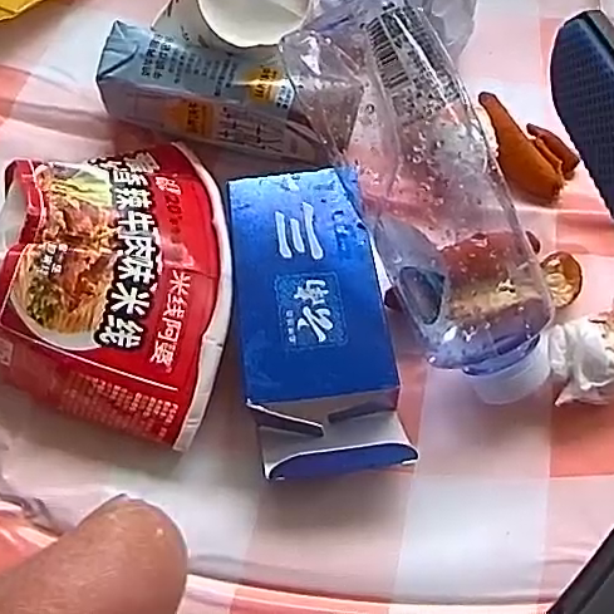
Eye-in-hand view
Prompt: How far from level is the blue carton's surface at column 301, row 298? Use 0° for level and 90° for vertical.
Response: 4°

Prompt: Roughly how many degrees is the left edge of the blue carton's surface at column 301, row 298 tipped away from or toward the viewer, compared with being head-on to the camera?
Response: toward by 2°

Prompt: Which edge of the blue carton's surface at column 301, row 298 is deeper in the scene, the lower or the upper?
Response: upper

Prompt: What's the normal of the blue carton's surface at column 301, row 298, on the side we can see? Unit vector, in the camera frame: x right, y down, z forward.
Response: x=0.04, y=-0.37, z=-0.93

